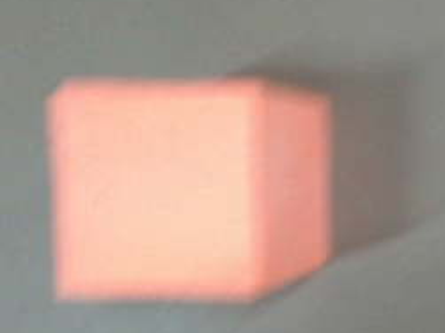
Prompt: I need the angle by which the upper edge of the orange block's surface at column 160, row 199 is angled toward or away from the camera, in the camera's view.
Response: 4 deg toward

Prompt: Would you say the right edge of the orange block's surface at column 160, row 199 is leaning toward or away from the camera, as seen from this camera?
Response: toward

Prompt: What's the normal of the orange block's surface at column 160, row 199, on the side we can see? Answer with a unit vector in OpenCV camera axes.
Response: x=-0.42, y=0.02, z=-0.91

